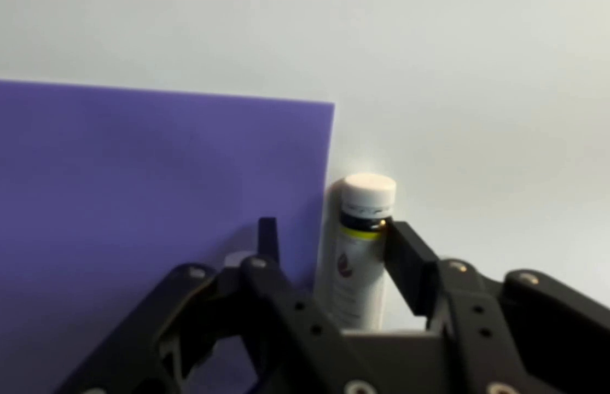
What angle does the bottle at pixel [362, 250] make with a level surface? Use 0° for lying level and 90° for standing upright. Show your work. Ends: lower [357, 331]; upper [366, 173]
Axis, upper to lower (right, down, forward): x=-0.01, y=0.96, z=0.28
Up: x=0.29, y=0.34, z=-0.90
Result: 4°.
